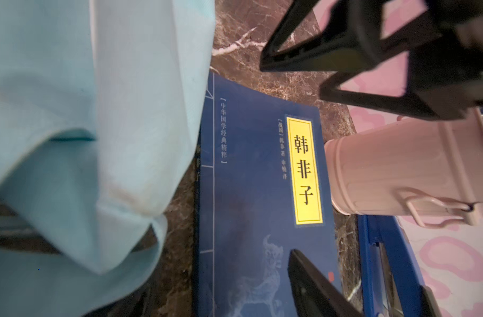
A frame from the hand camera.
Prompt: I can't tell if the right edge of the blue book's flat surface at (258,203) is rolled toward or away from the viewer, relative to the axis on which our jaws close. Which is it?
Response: Away.

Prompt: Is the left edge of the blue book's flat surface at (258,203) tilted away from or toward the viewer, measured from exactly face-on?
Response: Toward.

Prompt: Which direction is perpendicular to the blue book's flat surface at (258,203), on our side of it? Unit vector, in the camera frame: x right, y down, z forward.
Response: (0.55, -0.23, -0.81)

